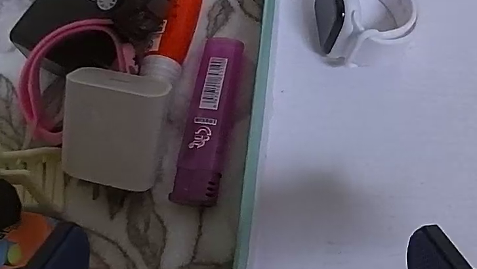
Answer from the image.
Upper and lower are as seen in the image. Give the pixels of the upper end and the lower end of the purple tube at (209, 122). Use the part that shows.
(225, 37) and (193, 206)
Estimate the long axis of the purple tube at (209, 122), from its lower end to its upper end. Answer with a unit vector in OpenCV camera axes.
x=0.15, y=-0.93, z=0.33
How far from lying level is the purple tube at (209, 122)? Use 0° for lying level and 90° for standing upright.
0°.
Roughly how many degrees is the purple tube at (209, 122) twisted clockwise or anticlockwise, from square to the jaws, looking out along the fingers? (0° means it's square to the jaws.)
10° clockwise.
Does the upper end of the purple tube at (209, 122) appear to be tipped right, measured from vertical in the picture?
Yes.
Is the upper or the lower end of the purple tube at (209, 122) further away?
Upper.
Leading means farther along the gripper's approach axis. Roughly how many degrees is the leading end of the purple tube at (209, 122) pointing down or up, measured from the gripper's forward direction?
52° up.
